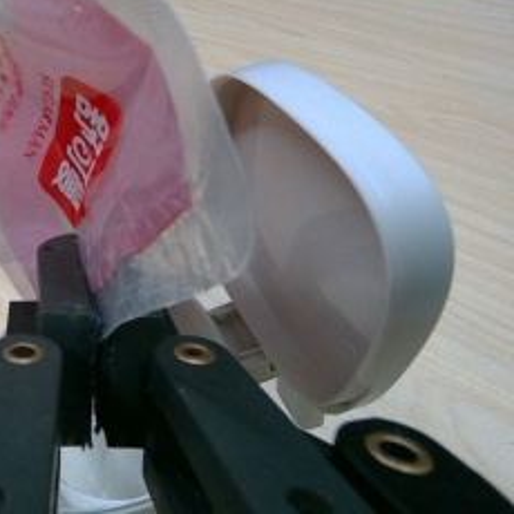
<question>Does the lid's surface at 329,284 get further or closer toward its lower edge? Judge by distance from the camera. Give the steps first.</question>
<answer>Normal (right, down, forward): x=-0.92, y=0.22, z=-0.32
Result: further</answer>
